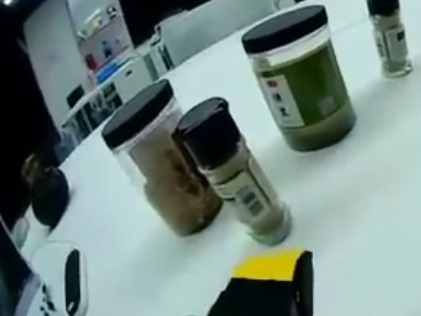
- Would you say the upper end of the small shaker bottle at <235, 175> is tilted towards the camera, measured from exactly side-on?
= Yes.
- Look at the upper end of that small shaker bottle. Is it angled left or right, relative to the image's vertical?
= Left.
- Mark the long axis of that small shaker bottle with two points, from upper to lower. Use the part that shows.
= <195, 105> and <284, 239>
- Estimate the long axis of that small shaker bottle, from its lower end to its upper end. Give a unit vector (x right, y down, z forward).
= (-0.53, -0.75, -0.40)
